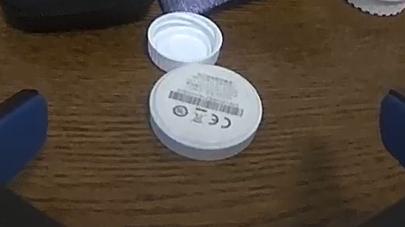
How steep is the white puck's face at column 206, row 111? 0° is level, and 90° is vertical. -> 4 deg
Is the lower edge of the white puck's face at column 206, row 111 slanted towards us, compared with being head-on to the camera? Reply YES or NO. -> YES
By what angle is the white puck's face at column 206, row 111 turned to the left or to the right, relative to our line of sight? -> right by 9 deg
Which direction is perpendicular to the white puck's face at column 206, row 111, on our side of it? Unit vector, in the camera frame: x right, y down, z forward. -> [0.12, -0.59, -0.80]
